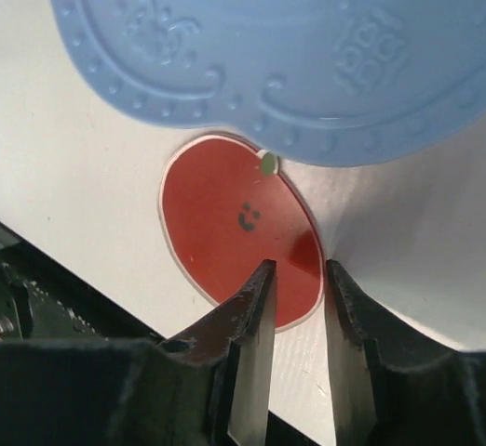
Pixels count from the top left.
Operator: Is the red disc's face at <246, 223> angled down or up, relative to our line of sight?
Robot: Down.
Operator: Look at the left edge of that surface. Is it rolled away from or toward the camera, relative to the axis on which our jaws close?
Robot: Away.
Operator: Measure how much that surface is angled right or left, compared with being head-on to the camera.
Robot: Left by 39 deg.
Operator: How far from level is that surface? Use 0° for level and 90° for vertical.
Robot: 0 deg.
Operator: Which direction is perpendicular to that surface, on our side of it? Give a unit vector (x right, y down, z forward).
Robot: (-0.60, 0.34, -0.72)
